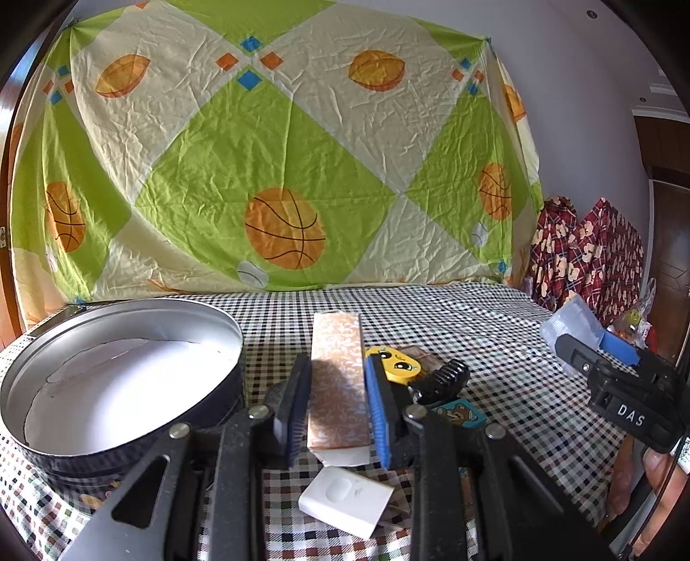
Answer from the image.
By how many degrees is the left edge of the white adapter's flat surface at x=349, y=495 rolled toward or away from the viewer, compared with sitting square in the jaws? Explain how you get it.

Normal (right, down, forward): [0.05, -0.96, -0.28]
Line between the fingertips: [1.00, 0.01, 0.04]
Result: Toward by 2 degrees

